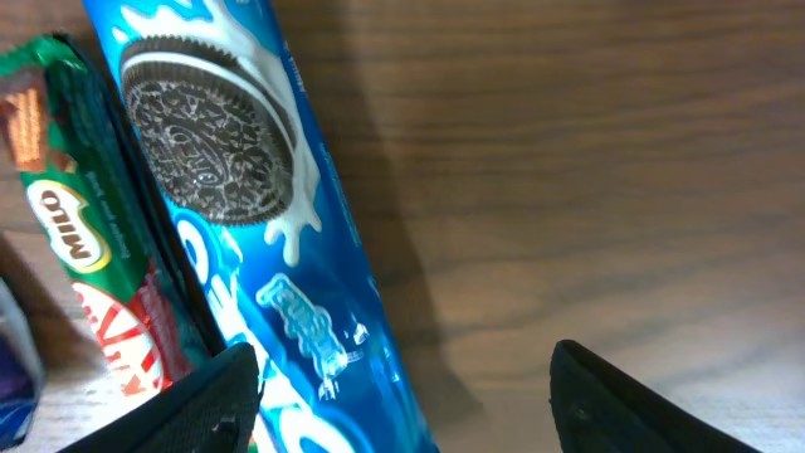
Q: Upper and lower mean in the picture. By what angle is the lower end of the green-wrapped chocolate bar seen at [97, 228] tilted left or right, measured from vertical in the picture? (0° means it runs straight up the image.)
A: 21 degrees right
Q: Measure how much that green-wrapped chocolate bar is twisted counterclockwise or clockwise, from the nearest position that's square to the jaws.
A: 20 degrees counterclockwise
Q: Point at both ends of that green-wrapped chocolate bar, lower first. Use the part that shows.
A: [160, 391] and [22, 37]
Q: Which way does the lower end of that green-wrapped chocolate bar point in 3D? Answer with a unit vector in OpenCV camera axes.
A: (0.31, 0.95, 0.08)
